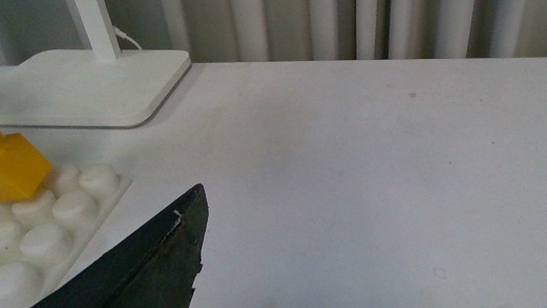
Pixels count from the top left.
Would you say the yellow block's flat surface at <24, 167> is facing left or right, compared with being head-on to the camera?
right

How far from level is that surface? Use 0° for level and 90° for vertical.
72 degrees

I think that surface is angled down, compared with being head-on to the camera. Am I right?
no

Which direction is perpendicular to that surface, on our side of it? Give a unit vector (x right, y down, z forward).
[0.91, -0.26, -0.32]

